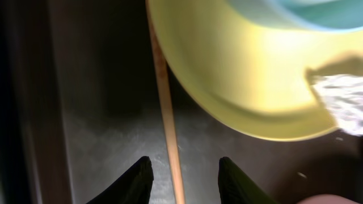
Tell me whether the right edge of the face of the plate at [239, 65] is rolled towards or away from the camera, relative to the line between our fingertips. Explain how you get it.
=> Normal (right, down, forward): [0.19, 0.13, -0.97]
Line between the fingertips: [1.00, 0.01, -0.01]
Result: Away
